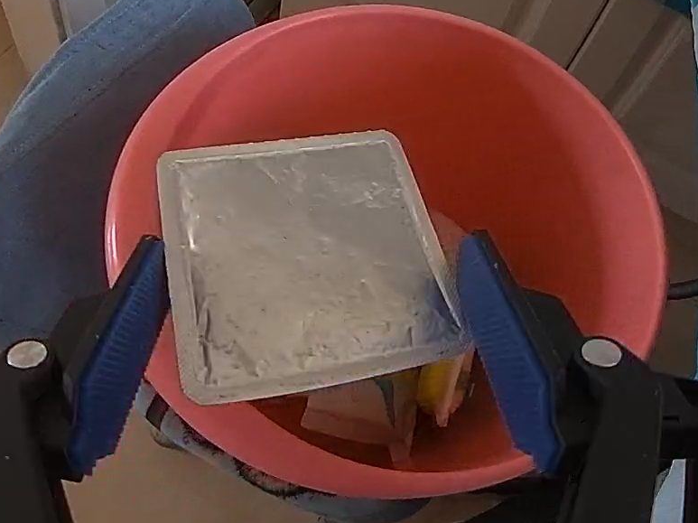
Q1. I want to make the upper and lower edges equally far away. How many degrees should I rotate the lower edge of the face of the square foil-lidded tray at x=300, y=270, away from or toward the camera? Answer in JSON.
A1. {"turn": "away", "degrees": 21}

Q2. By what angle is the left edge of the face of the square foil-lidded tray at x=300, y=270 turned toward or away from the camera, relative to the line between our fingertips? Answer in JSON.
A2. {"direction": "toward", "degrees": 6}

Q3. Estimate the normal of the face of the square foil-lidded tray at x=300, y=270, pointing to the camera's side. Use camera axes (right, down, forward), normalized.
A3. [0.17, -0.37, -0.91]

